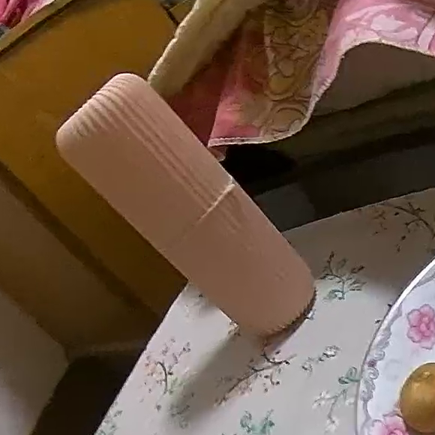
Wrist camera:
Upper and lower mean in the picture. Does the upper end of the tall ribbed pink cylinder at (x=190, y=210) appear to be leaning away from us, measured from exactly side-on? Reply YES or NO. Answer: NO
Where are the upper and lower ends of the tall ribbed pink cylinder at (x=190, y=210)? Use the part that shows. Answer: (x=87, y=99) and (x=295, y=324)
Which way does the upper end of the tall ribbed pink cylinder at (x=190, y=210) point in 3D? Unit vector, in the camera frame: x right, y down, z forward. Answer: [-0.63, -0.71, -0.31]
